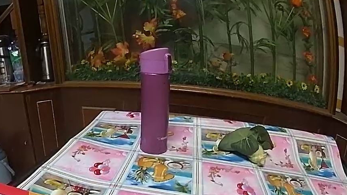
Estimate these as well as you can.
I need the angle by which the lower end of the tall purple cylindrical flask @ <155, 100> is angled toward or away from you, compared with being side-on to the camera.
away from me by 16°
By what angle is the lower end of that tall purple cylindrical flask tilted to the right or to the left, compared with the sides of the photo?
to the left by 1°
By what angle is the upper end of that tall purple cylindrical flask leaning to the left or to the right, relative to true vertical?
to the left by 2°
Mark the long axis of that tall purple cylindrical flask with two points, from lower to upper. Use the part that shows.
<152, 154> and <155, 47>
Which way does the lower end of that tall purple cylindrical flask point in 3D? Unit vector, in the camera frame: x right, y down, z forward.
(-0.07, 0.97, 0.24)
